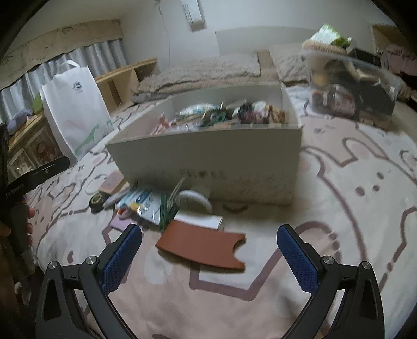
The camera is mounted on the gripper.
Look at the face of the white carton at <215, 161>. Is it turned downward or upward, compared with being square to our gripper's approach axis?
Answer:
Down
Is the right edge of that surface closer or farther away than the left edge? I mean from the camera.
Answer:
Closer
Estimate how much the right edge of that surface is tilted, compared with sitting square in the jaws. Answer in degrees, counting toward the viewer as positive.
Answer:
18
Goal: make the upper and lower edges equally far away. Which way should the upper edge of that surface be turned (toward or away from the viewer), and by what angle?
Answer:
Turn it away from the viewer by 38 deg
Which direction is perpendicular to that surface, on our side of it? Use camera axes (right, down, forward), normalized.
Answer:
[-0.31, 0.63, -0.71]
